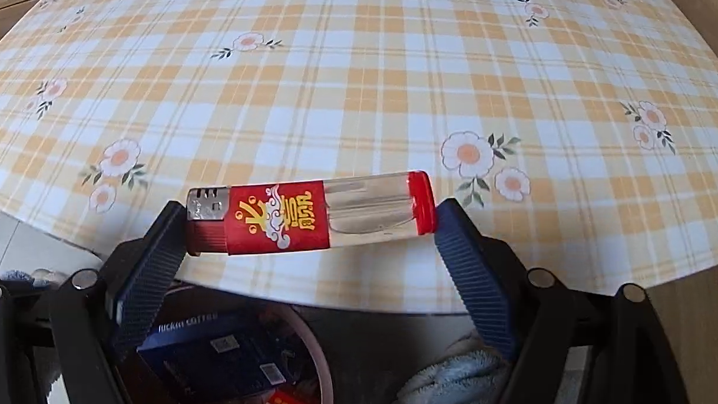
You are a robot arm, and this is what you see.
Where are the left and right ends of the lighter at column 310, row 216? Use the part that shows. column 186, row 225 and column 433, row 198
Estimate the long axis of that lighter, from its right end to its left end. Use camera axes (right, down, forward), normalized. (-0.98, 0.13, -0.16)
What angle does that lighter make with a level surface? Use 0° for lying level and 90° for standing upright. 5°.
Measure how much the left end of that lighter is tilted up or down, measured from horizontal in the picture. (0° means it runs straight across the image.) Down by 6°.
